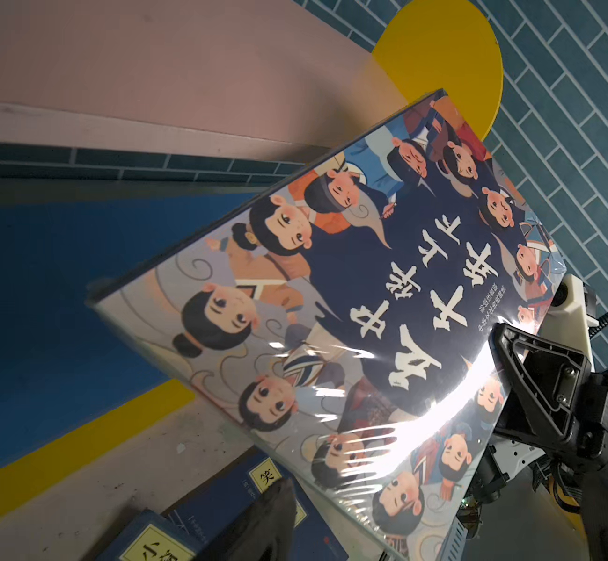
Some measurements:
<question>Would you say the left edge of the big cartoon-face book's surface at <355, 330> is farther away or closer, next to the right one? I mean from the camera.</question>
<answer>Closer.</answer>
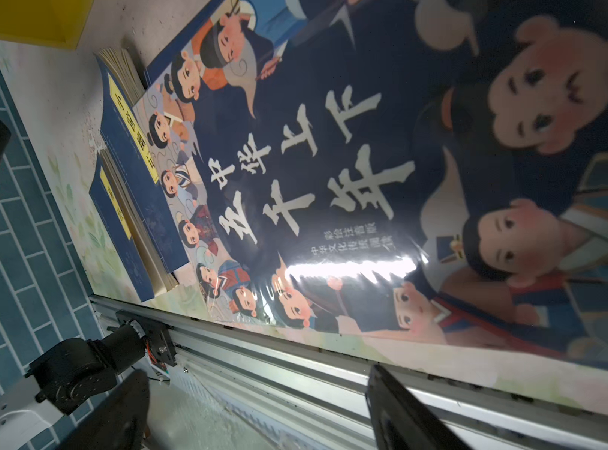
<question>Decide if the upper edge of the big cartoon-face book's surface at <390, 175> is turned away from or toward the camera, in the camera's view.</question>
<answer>Toward the camera.</answer>
